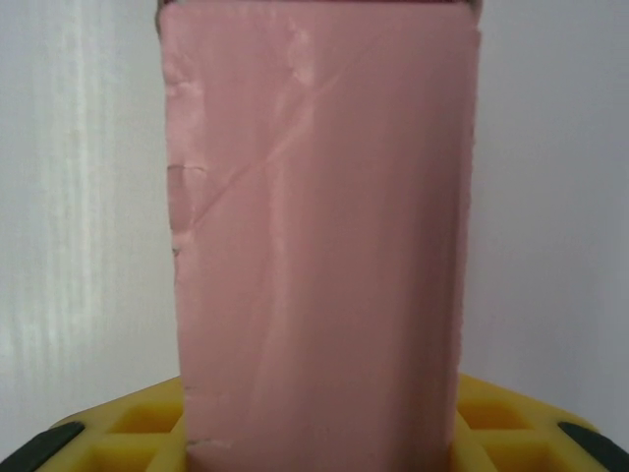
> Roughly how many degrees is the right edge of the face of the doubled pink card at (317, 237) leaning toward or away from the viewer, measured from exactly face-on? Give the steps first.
Normal (right, down, forward): (0.02, 0.10, -0.99)
Result: away from the viewer by 2 degrees
